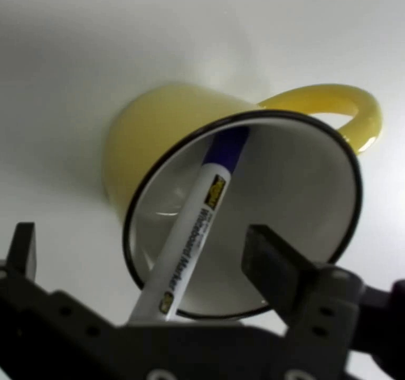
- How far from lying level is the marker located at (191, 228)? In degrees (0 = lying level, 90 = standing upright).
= 45 degrees
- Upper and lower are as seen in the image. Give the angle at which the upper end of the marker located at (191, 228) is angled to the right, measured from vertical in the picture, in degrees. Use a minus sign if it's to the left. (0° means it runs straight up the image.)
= 24
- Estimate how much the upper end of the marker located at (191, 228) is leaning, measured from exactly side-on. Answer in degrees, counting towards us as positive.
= -36
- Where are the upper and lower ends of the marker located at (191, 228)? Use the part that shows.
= (237, 123) and (146, 330)
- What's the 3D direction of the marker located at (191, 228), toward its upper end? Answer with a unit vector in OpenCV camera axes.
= [0.30, -0.72, 0.63]
